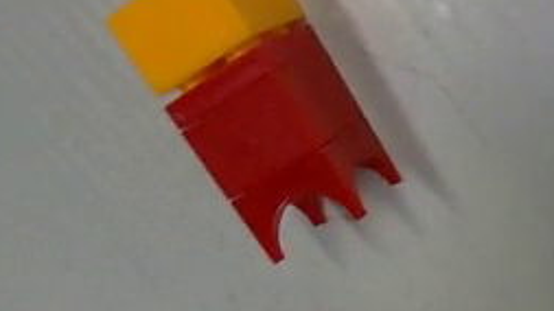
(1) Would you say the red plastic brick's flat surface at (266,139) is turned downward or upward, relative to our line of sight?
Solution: downward
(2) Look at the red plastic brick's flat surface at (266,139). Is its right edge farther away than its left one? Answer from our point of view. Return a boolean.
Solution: false
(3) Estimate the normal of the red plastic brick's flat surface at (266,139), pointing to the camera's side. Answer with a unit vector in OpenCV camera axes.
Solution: [-0.34, 0.22, -0.91]
